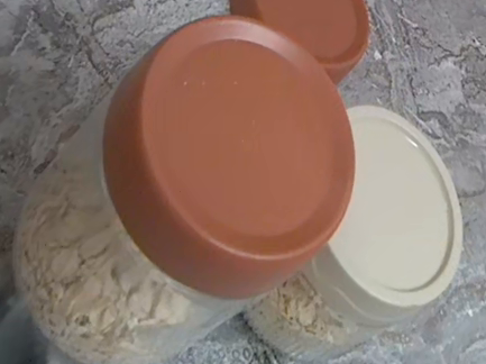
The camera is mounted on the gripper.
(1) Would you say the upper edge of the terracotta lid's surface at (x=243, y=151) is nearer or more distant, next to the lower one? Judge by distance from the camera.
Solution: more distant
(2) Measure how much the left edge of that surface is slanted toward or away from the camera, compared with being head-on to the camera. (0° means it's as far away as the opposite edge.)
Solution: toward the camera by 30 deg
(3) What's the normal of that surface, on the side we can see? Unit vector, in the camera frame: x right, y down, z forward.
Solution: (0.46, -0.35, -0.82)
